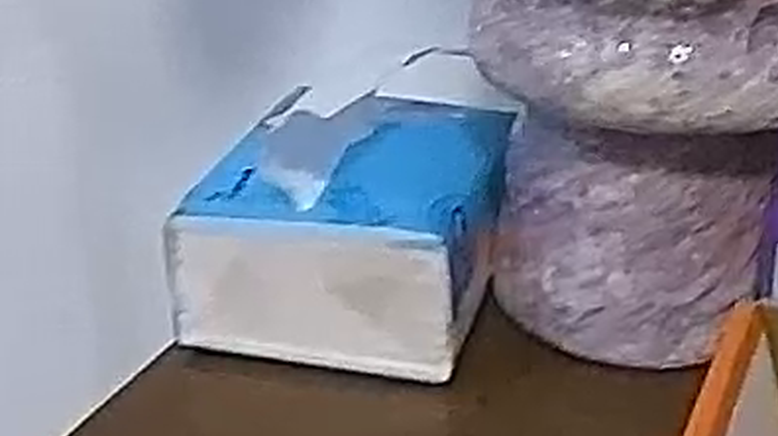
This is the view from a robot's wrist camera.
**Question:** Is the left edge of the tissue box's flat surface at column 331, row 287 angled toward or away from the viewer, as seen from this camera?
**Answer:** Away

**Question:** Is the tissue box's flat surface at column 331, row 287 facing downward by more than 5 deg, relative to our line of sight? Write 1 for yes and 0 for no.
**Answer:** 1

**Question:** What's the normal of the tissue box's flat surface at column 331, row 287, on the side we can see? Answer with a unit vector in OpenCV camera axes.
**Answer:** (-0.26, 0.35, -0.90)

